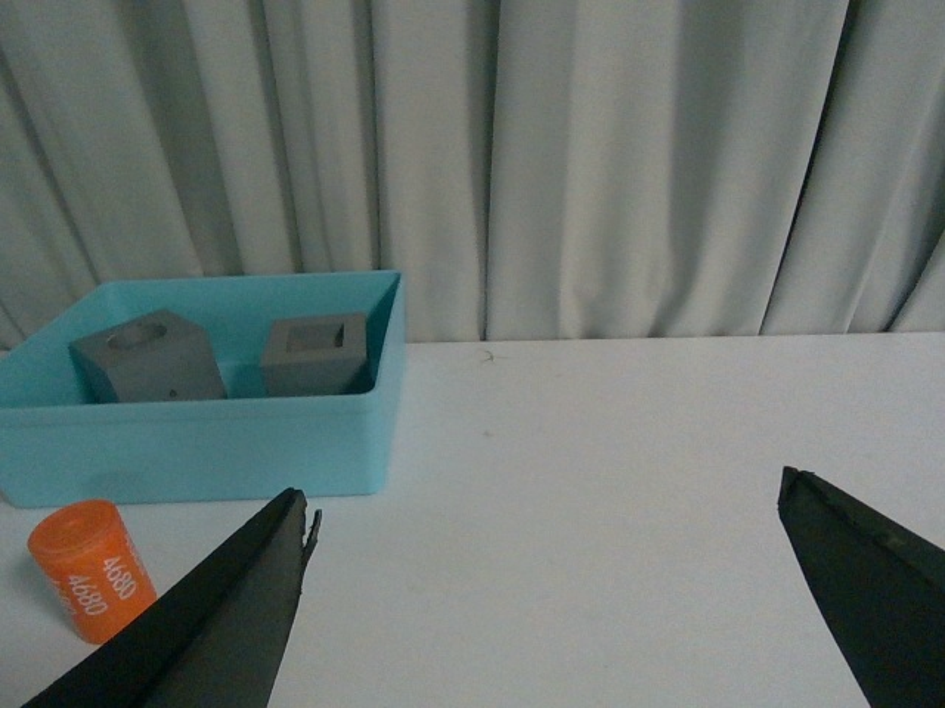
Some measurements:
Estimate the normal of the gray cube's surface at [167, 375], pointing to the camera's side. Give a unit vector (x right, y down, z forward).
x=0.76, y=0.30, z=-0.58
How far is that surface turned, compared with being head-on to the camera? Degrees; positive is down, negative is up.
21
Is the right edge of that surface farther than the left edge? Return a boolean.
true
